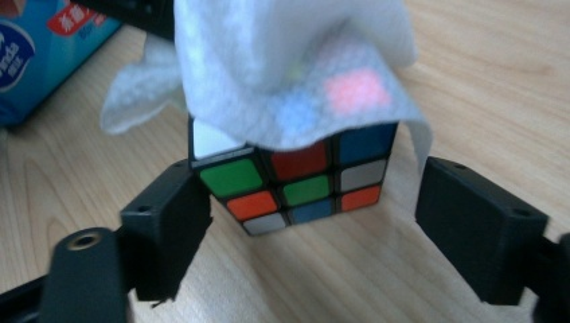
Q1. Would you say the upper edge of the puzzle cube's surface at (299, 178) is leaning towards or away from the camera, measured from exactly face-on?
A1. Towards

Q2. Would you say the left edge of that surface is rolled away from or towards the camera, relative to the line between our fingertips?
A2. Towards

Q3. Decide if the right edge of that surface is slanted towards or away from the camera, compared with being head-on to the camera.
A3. Away

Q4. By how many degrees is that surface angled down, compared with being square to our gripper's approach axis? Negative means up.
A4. 35

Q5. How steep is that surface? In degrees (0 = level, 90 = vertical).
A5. 86 degrees

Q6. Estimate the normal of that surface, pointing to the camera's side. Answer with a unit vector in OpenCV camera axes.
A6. x=0.20, y=0.78, z=-0.60

